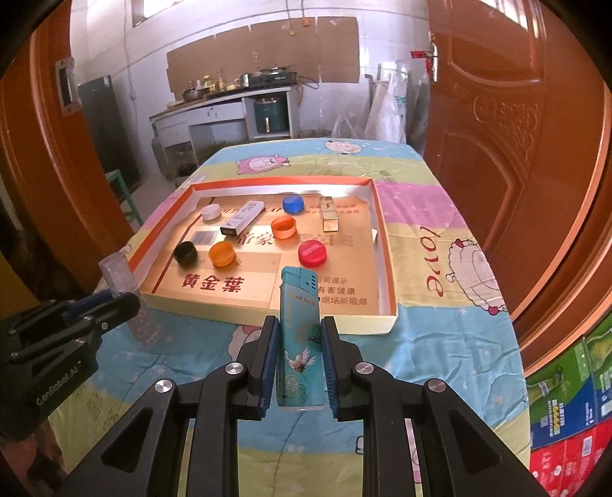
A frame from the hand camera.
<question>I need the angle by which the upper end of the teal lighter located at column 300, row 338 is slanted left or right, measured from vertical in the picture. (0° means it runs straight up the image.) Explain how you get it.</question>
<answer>Ends: upper column 300, row 266; lower column 301, row 409
Result: 1° left</answer>
